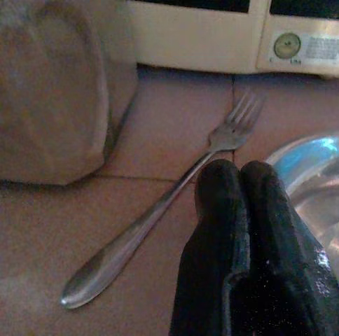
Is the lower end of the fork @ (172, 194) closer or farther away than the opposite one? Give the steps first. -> Ends: lower (65, 307); upper (261, 99)
Axis, upper to lower (right, down, forward): x=-0.63, y=0.62, z=-0.47
Result: closer
